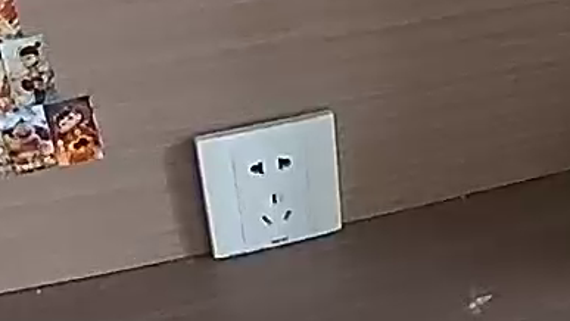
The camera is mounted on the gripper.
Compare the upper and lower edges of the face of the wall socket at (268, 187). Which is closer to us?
the upper edge
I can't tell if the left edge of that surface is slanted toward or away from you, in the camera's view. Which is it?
toward me
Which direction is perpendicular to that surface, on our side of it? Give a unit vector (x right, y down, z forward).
x=0.26, y=0.45, z=-0.86
